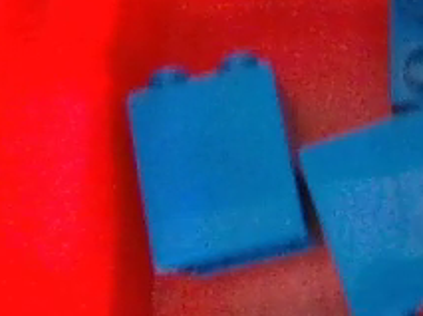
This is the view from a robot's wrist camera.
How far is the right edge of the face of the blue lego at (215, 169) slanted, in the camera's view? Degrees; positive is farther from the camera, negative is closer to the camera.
-15
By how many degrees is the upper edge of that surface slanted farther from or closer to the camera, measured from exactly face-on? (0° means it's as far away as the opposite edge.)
11° farther from the camera
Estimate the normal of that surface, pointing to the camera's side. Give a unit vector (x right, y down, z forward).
(-0.25, -0.20, -0.95)
